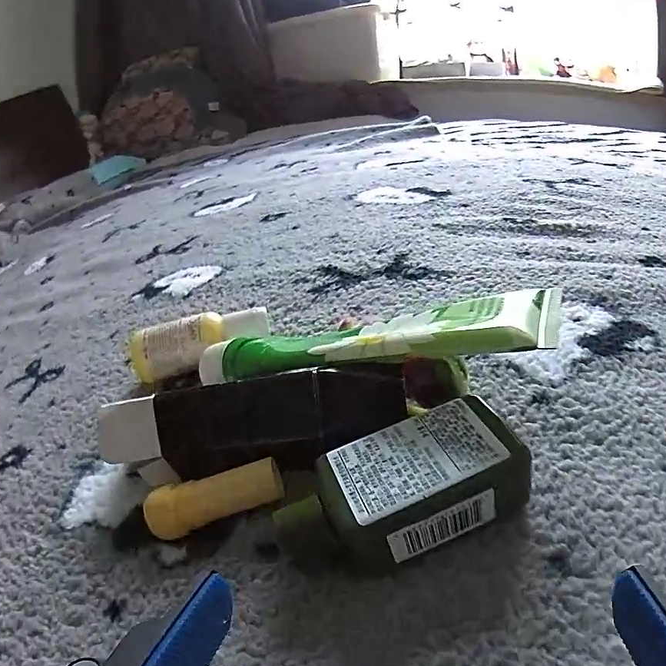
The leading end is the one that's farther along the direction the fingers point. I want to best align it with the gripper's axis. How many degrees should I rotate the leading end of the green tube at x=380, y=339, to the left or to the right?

turn it 69° to the right

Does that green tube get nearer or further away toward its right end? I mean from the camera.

nearer

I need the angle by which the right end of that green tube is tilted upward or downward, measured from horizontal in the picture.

8° upward

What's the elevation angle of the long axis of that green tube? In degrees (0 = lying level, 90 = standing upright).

11°

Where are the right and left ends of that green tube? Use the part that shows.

x=563, y=320 and x=199, y=368

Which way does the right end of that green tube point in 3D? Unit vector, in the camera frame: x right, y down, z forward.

x=0.85, y=-0.13, z=-0.51

